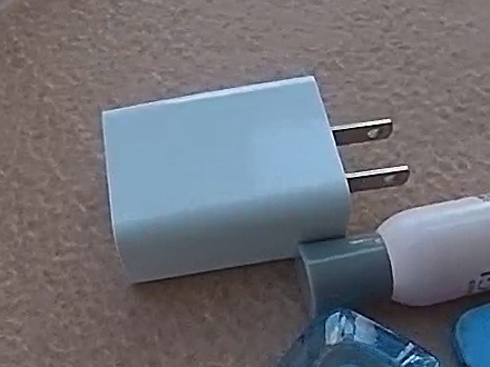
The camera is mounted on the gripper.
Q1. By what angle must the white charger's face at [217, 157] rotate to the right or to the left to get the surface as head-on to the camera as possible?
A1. turn it 5° to the right

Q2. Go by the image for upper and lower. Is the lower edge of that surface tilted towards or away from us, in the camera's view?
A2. towards us

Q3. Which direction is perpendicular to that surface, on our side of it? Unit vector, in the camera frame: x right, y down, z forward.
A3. (-0.04, -0.54, -0.84)

